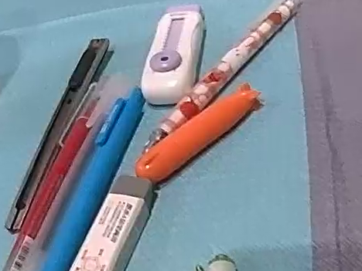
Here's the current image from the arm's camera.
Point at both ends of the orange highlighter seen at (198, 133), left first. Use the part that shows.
(138, 177) and (258, 90)
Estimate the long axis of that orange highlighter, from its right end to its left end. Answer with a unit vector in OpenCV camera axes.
[-0.76, 0.56, -0.35]
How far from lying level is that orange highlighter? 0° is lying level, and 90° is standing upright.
0°.
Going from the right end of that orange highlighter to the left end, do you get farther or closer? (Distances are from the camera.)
Closer.
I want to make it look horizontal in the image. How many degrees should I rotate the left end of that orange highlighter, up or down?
Turn it 36° up.
